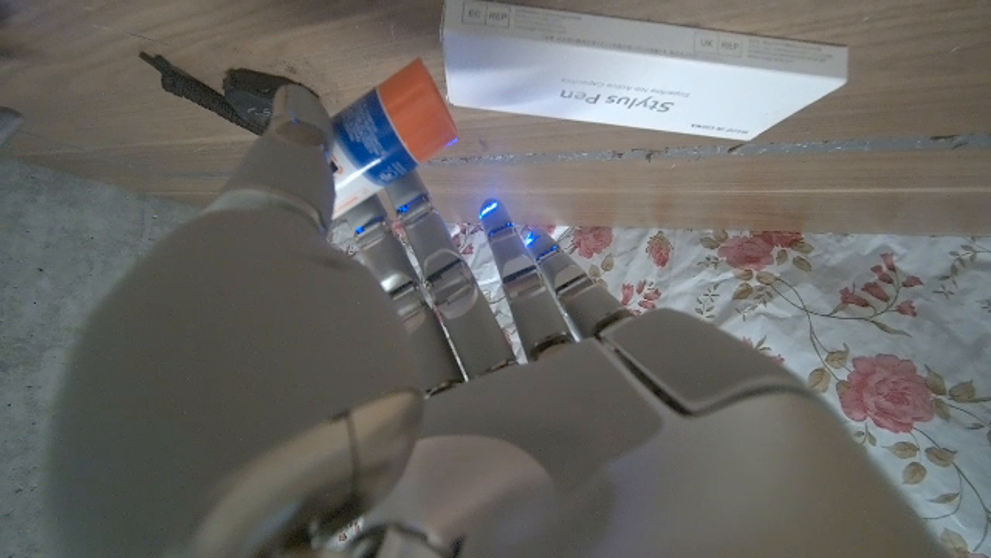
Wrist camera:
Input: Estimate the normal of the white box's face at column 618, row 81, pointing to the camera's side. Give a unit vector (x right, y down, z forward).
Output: [-0.09, 0.99, -0.11]
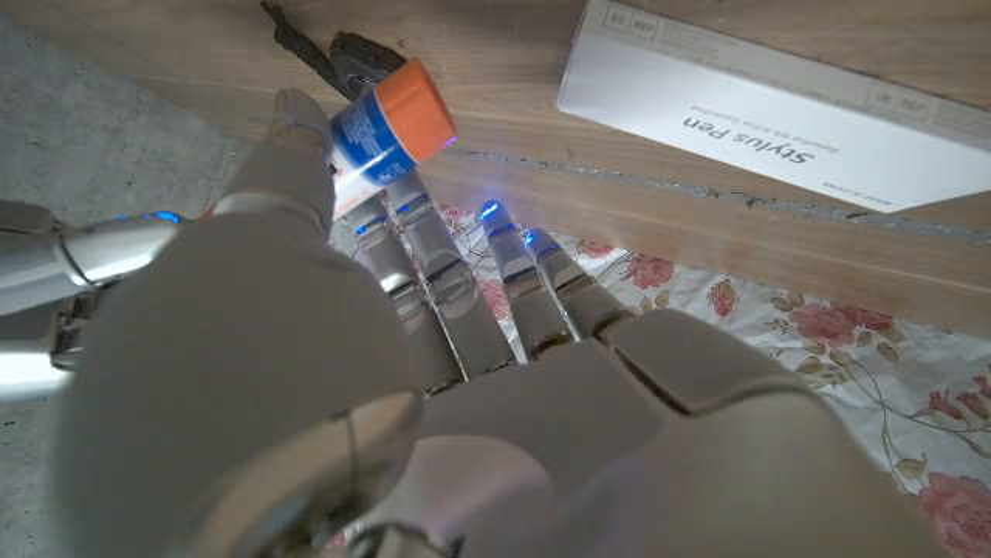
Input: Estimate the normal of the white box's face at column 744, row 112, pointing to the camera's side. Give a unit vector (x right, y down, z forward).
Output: [-0.31, 0.95, -0.09]
